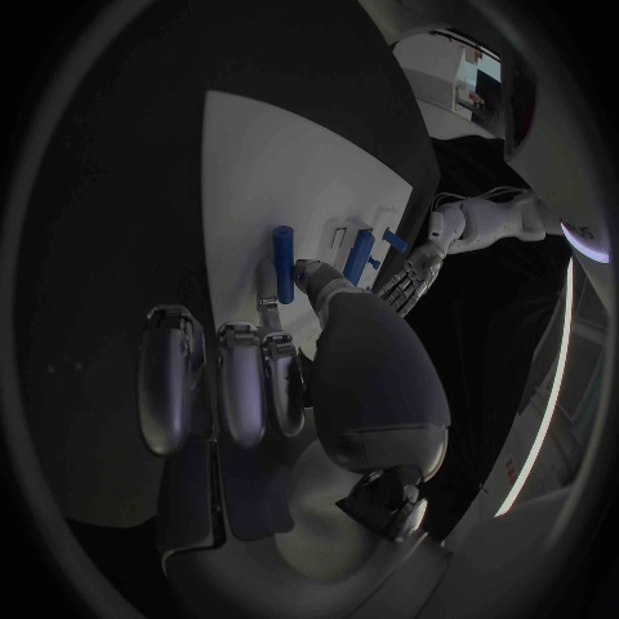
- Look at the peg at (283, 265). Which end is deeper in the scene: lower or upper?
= the lower end
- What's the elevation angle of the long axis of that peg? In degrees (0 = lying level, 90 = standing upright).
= 4°
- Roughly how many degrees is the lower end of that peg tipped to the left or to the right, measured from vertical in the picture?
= 6° to the right
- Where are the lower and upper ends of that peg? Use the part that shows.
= (287, 303) and (279, 226)
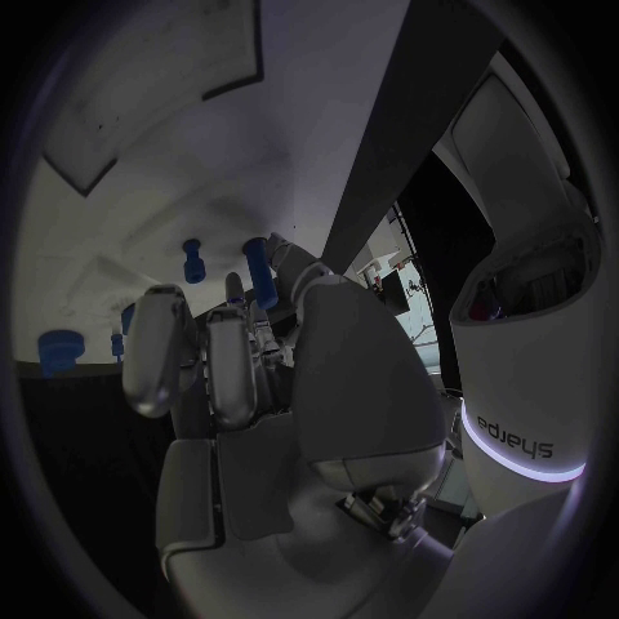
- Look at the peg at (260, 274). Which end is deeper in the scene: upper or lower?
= the upper end
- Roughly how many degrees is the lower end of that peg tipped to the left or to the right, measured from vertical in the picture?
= 15° to the right
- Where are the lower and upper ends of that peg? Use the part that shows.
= (269, 309) and (251, 239)
